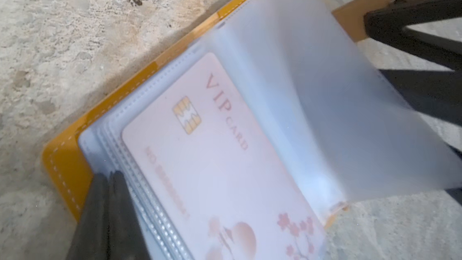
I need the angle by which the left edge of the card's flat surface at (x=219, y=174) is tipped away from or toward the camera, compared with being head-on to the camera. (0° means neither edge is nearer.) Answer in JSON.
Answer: {"direction": "toward", "degrees": 41}
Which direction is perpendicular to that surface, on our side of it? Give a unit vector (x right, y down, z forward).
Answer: x=0.69, y=-0.03, z=-0.73
